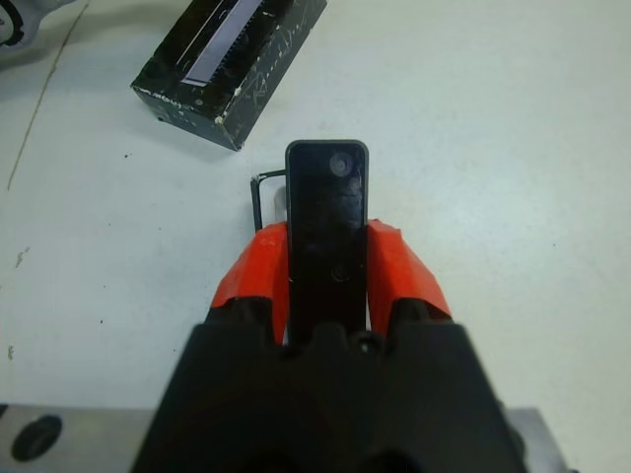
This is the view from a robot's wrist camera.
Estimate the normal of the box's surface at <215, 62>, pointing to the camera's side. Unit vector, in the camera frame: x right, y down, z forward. [-0.09, -0.29, -0.95]
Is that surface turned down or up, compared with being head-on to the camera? up
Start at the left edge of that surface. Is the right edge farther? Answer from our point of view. no
